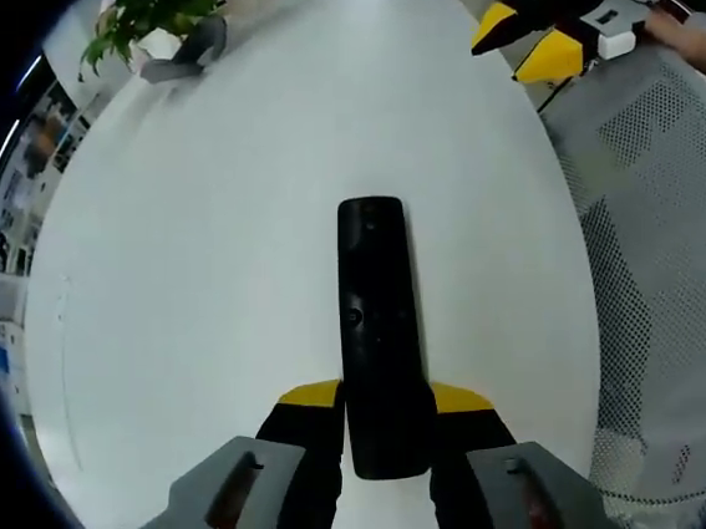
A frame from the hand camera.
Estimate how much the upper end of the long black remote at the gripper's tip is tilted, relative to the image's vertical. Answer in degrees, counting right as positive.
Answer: -6
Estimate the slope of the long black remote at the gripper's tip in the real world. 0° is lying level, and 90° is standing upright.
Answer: 2 degrees
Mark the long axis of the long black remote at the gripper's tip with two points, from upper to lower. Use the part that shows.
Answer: column 366, row 197 and column 394, row 478
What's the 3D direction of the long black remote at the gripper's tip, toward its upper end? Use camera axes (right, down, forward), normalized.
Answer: [-0.06, -0.95, 0.30]
